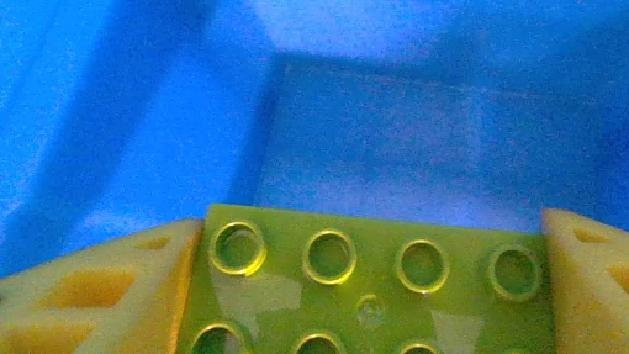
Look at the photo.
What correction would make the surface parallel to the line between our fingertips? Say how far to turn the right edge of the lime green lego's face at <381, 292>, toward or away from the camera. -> Turn it 2 deg toward the camera.
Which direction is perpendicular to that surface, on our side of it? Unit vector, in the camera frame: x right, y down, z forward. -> [-0.07, -0.27, -0.96]
